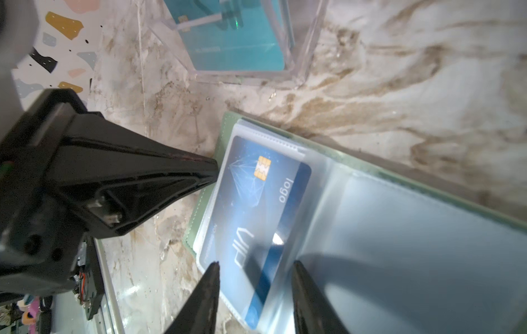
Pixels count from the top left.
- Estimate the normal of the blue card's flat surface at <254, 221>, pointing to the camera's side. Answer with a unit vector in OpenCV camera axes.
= (-0.59, -0.06, -0.81)
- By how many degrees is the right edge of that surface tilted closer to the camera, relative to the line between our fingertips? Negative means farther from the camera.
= 39
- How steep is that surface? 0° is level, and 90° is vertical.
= 1°.
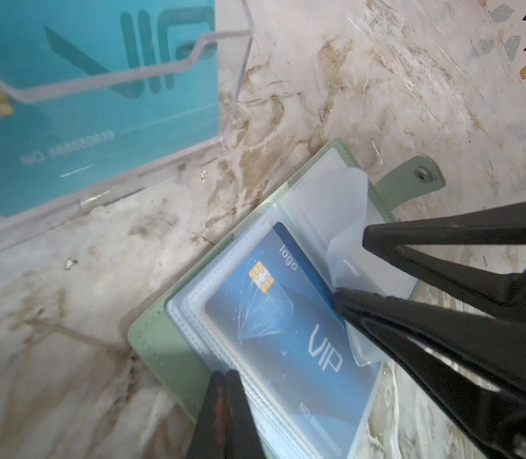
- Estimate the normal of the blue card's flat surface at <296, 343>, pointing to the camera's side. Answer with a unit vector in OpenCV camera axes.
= (0.56, -0.28, -0.78)
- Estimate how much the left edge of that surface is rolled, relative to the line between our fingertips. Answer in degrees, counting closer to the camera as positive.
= 25
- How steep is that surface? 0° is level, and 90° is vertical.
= 0°.
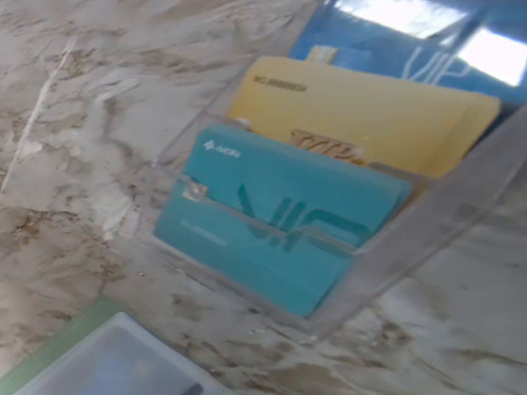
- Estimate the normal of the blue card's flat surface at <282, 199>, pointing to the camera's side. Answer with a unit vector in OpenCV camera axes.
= (-0.45, -0.04, -0.89)
